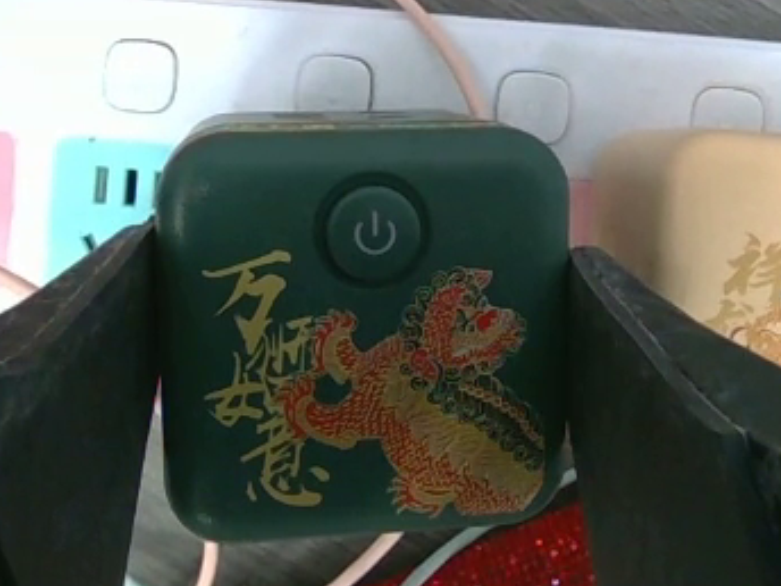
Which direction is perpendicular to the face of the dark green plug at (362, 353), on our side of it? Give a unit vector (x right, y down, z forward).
x=0.15, y=0.18, z=-0.97

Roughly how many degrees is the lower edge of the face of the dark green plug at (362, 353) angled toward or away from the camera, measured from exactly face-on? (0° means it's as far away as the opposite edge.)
Away from the camera by 14 degrees.

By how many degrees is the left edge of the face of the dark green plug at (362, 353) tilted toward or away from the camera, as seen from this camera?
Toward the camera by 7 degrees.

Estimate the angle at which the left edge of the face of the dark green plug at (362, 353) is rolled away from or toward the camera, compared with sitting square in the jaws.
Toward the camera by 8 degrees.

